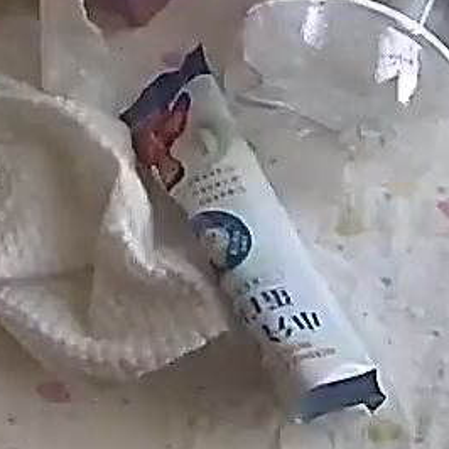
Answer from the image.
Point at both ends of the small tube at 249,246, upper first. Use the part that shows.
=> 157,65 and 351,420
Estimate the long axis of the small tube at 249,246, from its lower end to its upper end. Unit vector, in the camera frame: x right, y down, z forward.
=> x=-0.35, y=-0.74, z=0.57
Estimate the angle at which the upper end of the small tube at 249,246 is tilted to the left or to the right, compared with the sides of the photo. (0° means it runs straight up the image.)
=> 29 degrees left
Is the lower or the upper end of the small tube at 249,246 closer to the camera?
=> lower
